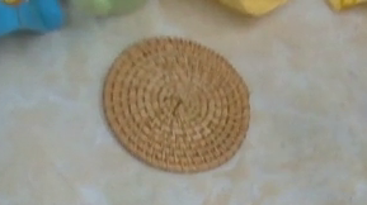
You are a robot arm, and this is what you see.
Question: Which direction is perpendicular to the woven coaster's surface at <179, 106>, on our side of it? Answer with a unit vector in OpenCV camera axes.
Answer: x=0.18, y=-0.54, z=-0.82

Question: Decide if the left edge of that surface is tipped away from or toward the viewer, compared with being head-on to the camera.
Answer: Toward

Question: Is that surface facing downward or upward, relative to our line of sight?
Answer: Up

